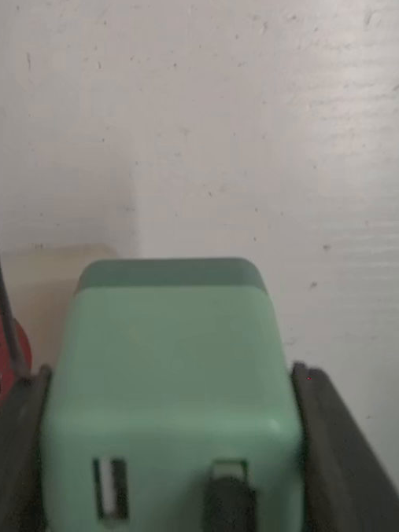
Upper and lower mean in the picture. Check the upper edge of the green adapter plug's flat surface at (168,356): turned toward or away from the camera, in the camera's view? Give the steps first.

Normal (right, down, forward): [0.03, -0.87, -0.50]
Result: Away

